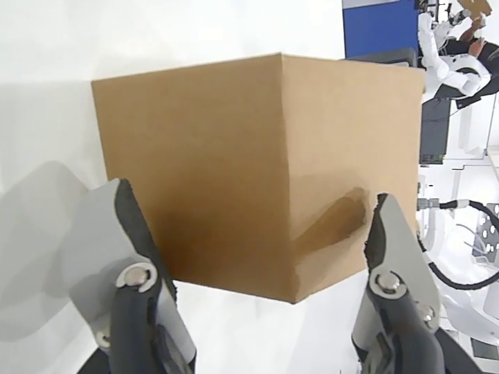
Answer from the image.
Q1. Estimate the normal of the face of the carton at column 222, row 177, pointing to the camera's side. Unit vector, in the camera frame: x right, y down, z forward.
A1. [-0.47, 0.26, -0.84]

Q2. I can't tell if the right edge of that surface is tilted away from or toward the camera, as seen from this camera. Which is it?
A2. Toward

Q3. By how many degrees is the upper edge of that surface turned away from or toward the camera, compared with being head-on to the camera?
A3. Toward by 16 degrees

